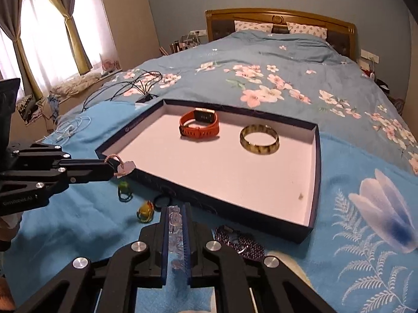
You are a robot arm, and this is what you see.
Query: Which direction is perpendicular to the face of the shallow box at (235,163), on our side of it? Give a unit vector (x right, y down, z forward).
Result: [-0.07, -0.75, -0.65]
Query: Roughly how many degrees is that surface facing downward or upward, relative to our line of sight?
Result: 47° upward
